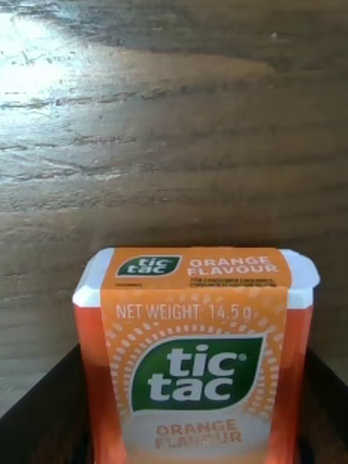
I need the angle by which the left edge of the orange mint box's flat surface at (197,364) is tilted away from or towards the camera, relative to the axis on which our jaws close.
4° towards the camera
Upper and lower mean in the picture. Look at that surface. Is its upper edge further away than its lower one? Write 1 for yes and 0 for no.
0
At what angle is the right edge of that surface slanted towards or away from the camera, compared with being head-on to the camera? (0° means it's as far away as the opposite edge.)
3° away from the camera
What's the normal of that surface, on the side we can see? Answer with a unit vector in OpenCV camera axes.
x=-0.01, y=0.37, z=-0.93
